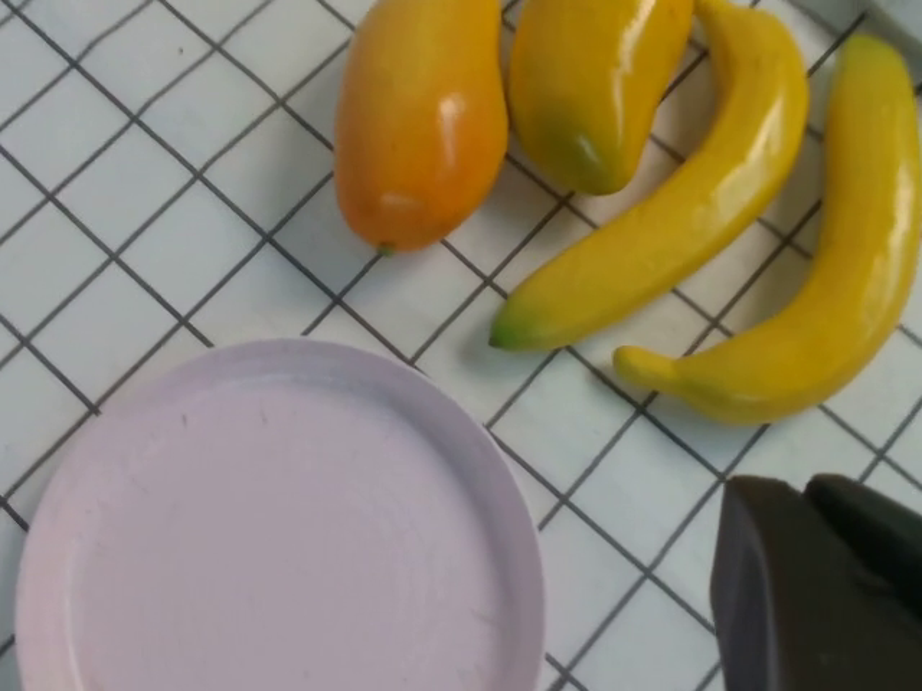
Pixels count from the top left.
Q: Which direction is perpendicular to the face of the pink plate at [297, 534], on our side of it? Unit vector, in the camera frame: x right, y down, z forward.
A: (-0.02, -0.22, -0.98)
